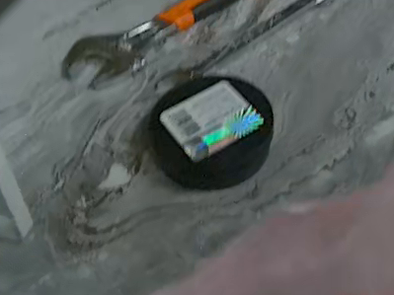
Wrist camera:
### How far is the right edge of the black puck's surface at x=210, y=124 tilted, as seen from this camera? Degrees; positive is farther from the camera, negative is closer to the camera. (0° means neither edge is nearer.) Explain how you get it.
Normal (right, down, forward): (-0.11, -0.67, -0.73)
Result: -8

